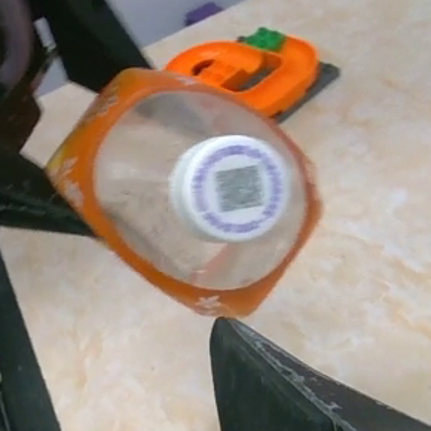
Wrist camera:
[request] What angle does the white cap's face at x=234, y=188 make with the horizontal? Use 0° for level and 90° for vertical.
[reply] 51 deg
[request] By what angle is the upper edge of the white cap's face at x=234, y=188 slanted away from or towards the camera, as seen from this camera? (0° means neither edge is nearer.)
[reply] 0 deg
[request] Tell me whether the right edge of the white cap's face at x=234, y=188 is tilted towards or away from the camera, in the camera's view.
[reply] Away
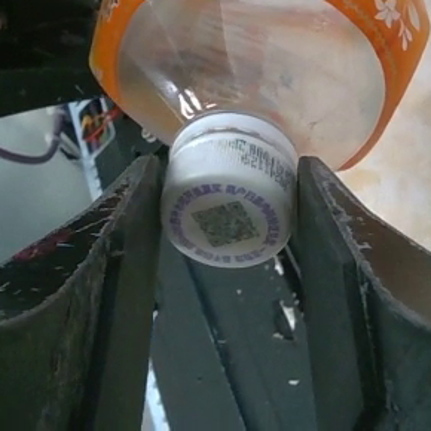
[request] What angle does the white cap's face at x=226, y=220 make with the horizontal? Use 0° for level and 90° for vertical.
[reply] 60 deg
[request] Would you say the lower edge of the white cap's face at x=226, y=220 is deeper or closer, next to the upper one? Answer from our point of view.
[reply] Deeper
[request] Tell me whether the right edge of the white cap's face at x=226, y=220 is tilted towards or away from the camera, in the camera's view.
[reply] Towards
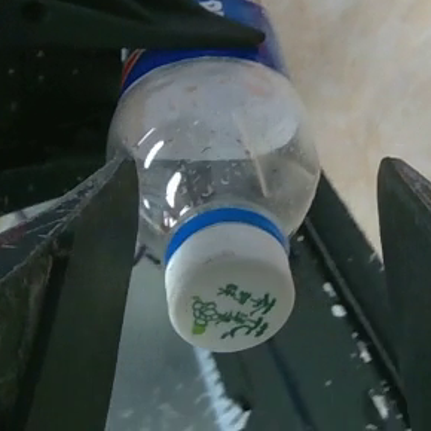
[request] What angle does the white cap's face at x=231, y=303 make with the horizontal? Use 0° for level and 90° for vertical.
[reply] 70 deg
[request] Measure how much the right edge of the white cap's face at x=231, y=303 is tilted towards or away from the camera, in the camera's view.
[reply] Away by 5 deg
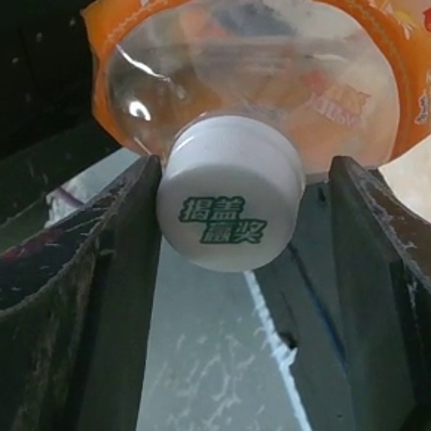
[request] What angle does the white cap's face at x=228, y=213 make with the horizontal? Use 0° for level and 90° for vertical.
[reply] 63 deg
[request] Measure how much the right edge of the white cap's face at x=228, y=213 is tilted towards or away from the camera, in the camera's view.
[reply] Towards by 4 deg
